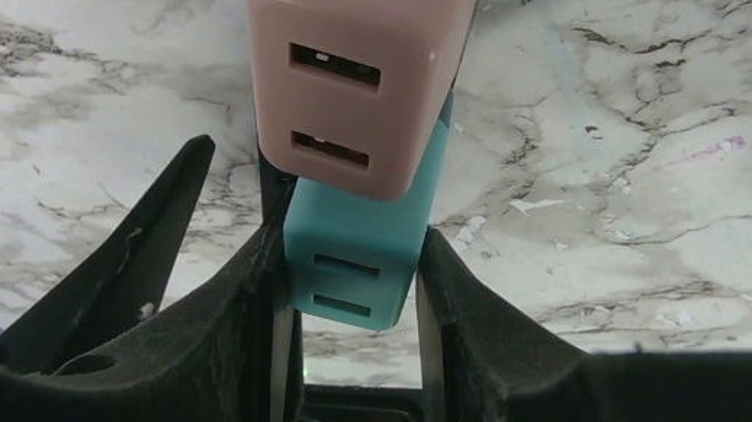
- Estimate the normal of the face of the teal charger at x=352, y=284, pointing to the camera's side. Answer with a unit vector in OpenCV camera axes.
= (-0.18, 0.67, -0.72)
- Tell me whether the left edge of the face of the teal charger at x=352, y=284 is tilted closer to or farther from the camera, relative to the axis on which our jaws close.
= farther
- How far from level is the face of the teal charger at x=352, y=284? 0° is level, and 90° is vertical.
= 14 degrees
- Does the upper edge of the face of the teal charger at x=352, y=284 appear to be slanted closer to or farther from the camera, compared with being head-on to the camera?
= closer
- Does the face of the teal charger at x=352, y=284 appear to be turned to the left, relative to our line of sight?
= yes
